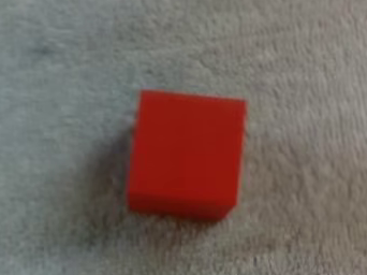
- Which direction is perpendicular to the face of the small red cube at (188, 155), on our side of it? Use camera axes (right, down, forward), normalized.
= (0.09, -0.29, -0.95)
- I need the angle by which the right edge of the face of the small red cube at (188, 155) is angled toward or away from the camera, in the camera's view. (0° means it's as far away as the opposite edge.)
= 6 degrees away.
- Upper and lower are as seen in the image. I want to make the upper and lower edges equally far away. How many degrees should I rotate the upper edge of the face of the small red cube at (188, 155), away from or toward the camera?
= Turn it 15 degrees toward the camera.
